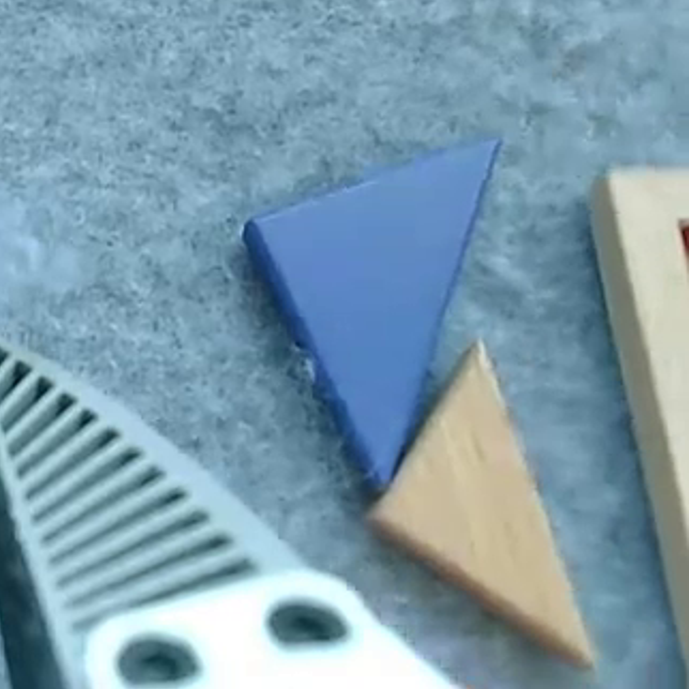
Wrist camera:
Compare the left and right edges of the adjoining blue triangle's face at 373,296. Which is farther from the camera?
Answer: right
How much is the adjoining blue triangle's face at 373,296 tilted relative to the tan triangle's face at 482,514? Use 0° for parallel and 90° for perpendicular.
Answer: 3 deg
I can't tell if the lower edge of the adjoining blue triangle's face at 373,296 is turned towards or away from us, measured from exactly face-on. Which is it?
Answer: towards
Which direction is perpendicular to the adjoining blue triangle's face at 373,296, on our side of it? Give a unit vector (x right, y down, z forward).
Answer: x=0.28, y=-0.26, z=-0.93
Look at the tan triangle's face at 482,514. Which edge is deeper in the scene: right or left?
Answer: right
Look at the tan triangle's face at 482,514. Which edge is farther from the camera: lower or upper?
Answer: upper
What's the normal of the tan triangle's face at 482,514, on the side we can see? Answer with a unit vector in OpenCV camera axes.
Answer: x=0.23, y=-0.28, z=-0.93
